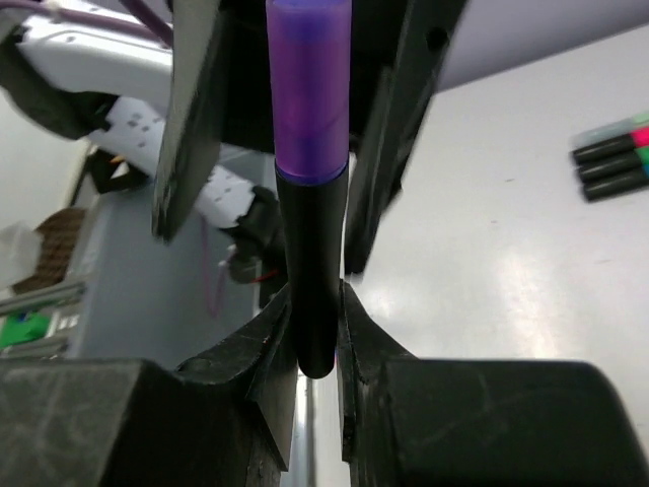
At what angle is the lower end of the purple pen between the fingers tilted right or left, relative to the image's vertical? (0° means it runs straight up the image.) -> 1 degree right
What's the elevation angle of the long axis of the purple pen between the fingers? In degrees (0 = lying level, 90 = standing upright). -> 57 degrees
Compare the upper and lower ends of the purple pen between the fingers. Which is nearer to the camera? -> The upper end
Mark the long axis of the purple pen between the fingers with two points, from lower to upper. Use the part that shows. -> (315, 377) and (309, 0)
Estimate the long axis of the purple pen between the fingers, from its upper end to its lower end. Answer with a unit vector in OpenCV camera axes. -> (0.00, 0.80, 0.59)
